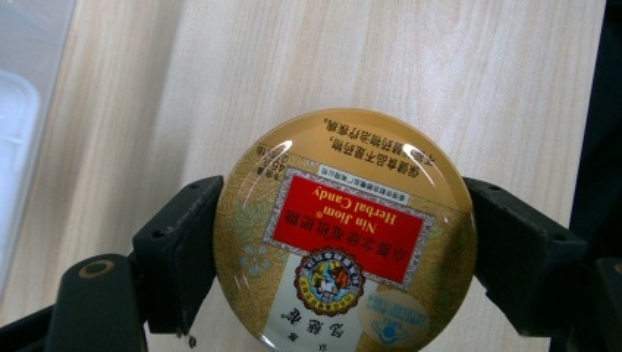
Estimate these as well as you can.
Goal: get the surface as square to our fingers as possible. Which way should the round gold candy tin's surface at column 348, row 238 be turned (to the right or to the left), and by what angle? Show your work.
Normal (right, down, forward): (-0.03, 0.00, -1.00)
Fingers: (0.00, -0.30, 0.95)
Result: Turn it 2° right.
